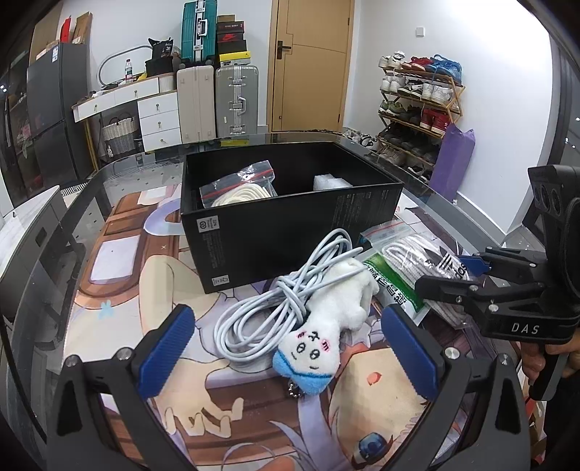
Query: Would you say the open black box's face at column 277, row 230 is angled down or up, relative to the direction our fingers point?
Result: Down
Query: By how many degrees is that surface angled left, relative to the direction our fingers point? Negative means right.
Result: -22
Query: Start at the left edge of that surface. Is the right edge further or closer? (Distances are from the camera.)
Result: Further
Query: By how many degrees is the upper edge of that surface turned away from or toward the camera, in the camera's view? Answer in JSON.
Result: {"direction": "toward", "degrees": 37}
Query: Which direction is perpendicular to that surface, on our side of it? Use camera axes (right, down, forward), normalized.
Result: [0.36, 0.58, -0.73]
